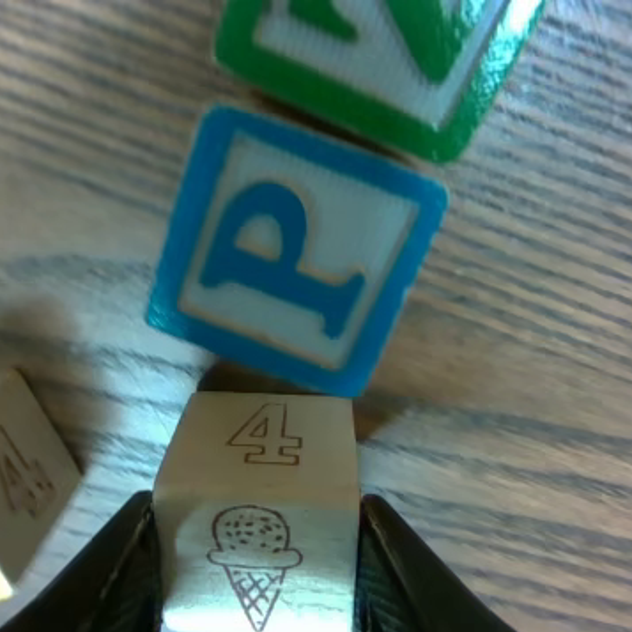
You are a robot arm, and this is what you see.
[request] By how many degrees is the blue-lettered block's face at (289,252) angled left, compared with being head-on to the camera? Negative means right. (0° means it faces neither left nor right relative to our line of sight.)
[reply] 3
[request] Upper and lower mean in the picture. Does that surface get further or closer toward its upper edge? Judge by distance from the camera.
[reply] closer
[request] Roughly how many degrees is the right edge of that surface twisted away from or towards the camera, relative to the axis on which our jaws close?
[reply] towards by 5 deg
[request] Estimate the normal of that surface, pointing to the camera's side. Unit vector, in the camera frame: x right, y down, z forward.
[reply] (0.00, 0.35, -0.94)
